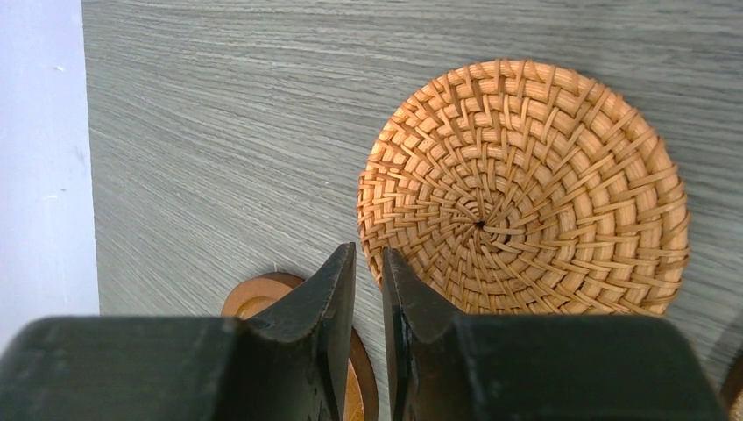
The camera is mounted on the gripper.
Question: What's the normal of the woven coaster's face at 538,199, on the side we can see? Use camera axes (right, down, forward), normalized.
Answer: [-0.57, 0.14, -0.81]

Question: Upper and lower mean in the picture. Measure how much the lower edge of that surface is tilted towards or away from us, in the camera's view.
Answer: 7 deg away

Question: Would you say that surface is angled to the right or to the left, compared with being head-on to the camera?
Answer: Left

